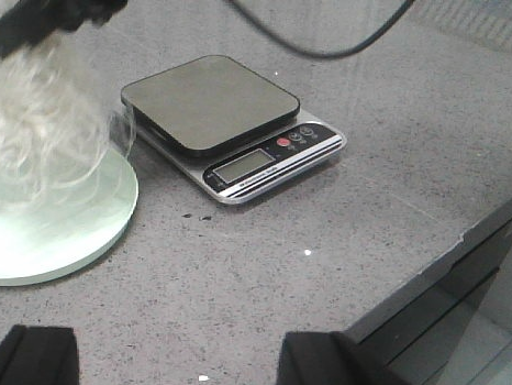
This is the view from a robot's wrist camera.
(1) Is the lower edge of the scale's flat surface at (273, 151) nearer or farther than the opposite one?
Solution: nearer
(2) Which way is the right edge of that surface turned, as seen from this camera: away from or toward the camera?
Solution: away
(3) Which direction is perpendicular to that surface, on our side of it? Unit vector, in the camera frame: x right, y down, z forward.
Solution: x=0.13, y=-0.71, z=-0.69
